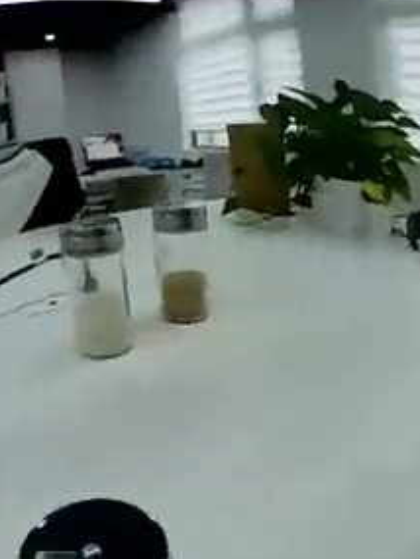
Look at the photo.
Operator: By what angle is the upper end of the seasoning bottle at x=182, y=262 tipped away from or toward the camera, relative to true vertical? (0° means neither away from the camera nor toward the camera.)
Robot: 1 deg toward
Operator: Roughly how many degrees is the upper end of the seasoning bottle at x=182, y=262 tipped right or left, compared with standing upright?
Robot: 0 deg
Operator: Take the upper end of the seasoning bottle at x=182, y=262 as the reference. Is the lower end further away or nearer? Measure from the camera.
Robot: Further away
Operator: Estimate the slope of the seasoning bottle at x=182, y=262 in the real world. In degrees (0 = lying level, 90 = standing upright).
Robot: 89 deg
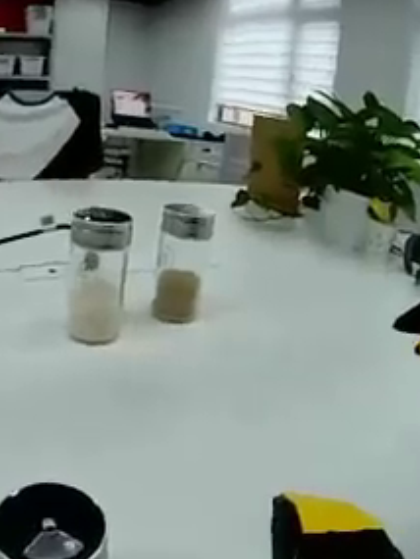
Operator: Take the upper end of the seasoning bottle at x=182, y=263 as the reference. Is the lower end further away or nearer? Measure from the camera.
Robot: Further away
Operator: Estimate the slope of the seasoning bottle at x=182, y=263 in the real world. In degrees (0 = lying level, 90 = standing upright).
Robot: 88 deg
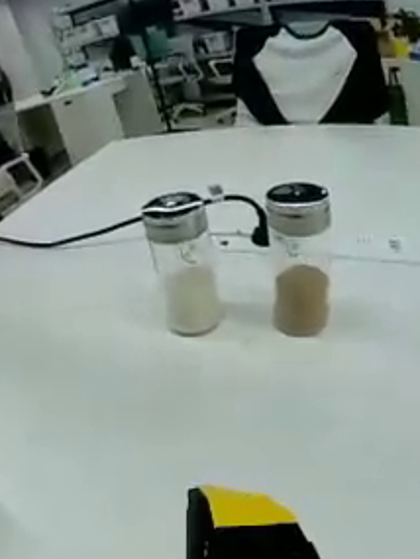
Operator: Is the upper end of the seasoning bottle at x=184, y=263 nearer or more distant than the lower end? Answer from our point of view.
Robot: Nearer
